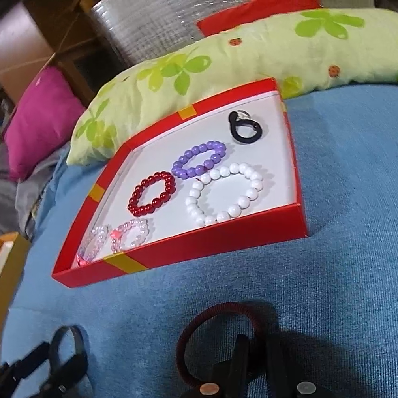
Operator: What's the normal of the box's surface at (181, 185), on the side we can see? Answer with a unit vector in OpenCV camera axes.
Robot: x=-0.49, y=-0.67, z=-0.56
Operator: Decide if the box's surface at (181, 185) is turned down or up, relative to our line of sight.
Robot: Up
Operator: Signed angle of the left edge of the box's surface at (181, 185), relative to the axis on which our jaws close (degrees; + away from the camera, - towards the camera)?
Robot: 19
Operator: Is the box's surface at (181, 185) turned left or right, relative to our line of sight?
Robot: Left
